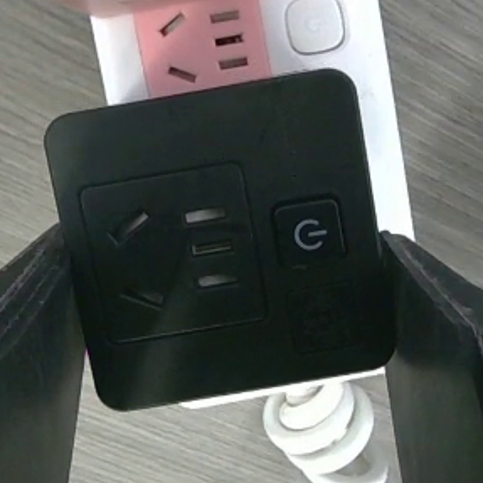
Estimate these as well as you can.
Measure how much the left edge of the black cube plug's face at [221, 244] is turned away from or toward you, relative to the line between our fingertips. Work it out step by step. Normal (right, down, forward): [0.01, 0.24, -0.97]
Line between the fingertips: [1.00, 0.00, 0.00]
Result: 1 degree toward me
